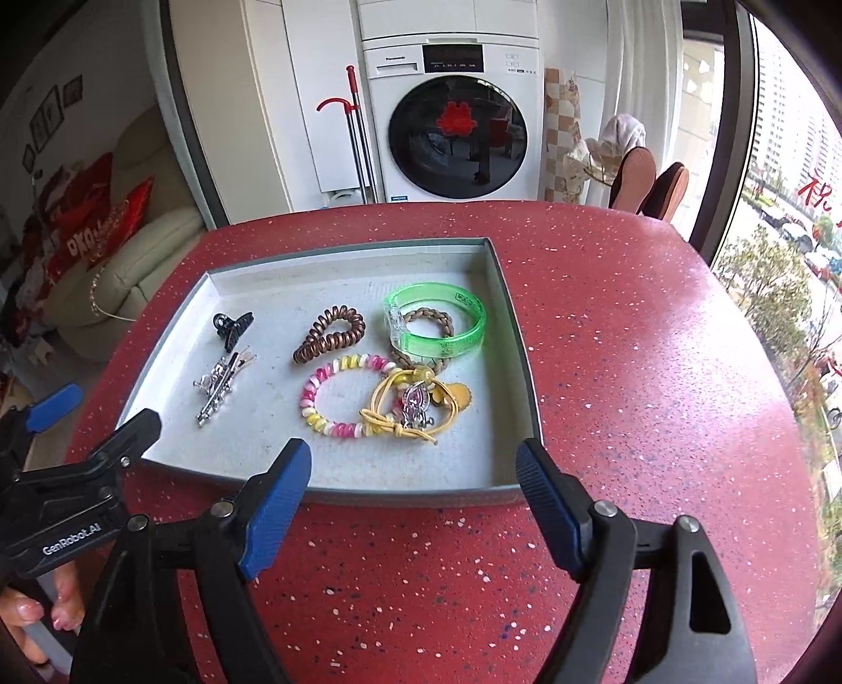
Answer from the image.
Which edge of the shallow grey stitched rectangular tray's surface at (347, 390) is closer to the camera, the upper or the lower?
the lower edge

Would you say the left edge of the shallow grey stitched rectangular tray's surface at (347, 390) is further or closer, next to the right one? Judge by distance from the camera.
further

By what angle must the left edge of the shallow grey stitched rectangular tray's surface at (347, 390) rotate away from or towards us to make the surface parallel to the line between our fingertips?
turn it towards us by 6 deg

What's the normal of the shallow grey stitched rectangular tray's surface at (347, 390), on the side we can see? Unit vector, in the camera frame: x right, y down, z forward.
(-0.08, -0.67, -0.74)

